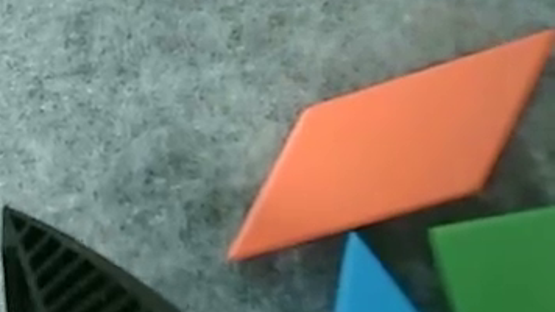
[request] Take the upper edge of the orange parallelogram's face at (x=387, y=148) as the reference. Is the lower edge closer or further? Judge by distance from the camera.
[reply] Closer
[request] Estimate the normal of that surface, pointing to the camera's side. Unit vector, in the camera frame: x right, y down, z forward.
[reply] (-0.11, -0.23, -0.97)
